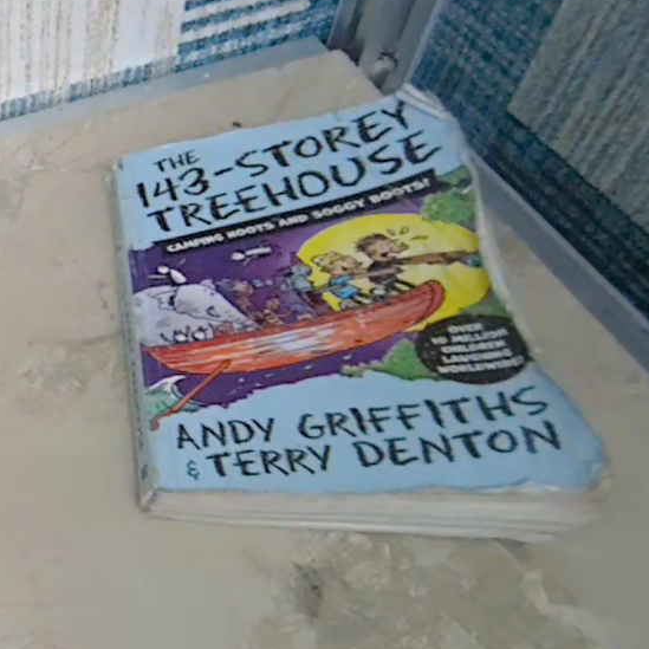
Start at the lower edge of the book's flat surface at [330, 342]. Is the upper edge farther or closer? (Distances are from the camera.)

farther

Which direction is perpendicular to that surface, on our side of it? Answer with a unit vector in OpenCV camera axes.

(0.09, -0.62, -0.78)

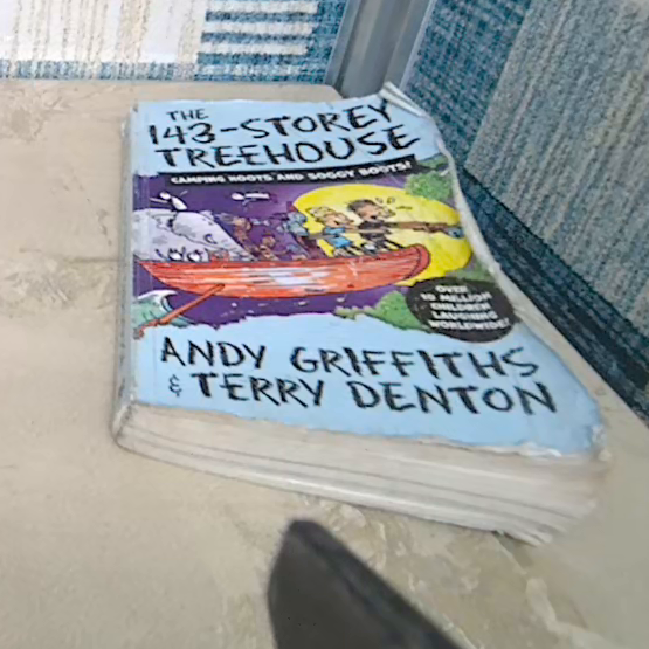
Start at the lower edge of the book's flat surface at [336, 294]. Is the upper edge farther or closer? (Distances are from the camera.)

farther

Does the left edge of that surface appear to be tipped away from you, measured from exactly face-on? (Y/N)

N

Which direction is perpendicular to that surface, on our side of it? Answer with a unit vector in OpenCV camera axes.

(0.17, -0.75, -0.63)

